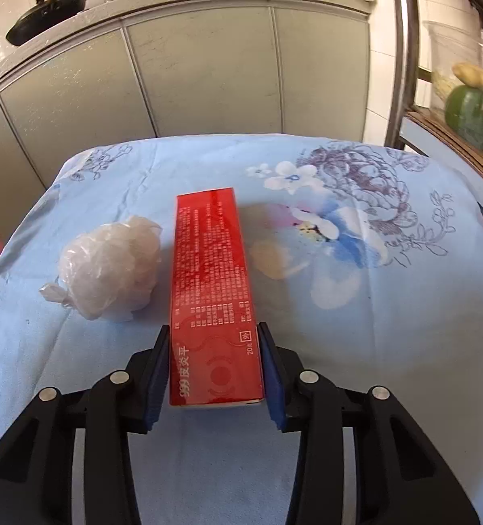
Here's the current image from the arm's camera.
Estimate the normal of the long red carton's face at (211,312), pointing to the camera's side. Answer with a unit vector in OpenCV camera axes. [-0.05, -0.57, -0.82]
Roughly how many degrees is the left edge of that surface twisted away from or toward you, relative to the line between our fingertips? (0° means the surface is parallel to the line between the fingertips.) Away from me by 9°
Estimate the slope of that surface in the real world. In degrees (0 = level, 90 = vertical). 2°
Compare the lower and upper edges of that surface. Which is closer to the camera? The lower edge
